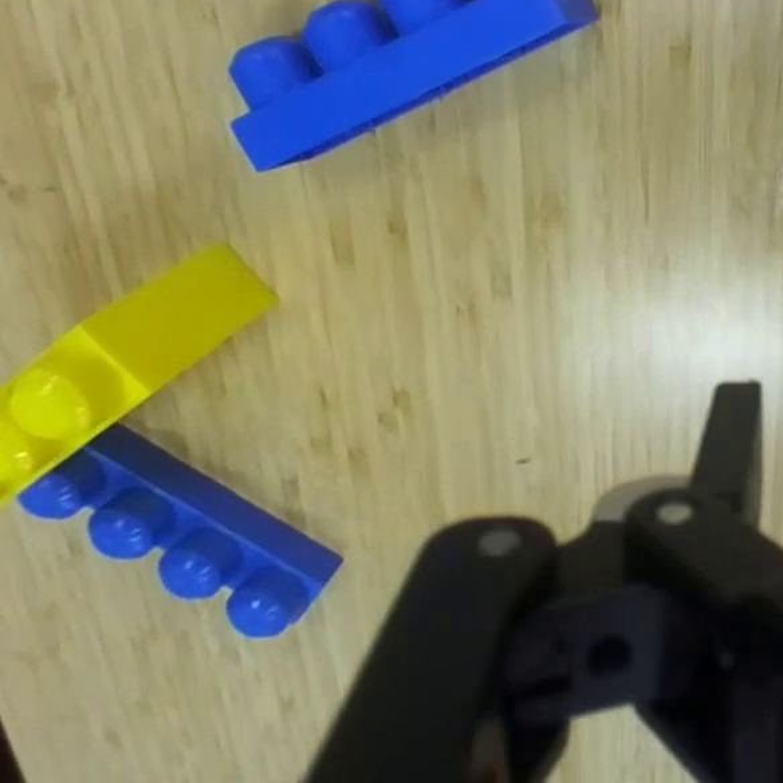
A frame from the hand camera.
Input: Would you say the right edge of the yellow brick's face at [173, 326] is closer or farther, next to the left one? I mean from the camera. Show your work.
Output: Normal (right, down, forward): (0.64, -0.44, -0.63)
Result: farther
